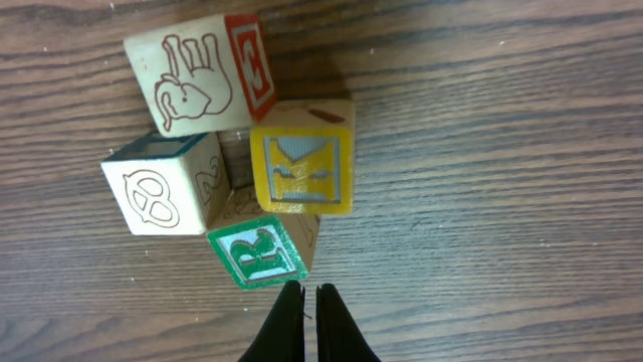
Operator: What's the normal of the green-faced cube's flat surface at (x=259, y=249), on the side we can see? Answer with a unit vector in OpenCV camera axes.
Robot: [-0.10, 0.45, -0.89]
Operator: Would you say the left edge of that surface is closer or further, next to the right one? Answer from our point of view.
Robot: further
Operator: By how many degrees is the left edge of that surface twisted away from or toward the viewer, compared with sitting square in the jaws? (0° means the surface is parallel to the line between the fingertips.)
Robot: away by 6°
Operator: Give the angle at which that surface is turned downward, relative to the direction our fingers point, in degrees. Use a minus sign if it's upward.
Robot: 2
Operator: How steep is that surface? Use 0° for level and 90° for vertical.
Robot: 1°
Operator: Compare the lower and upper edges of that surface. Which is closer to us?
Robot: upper
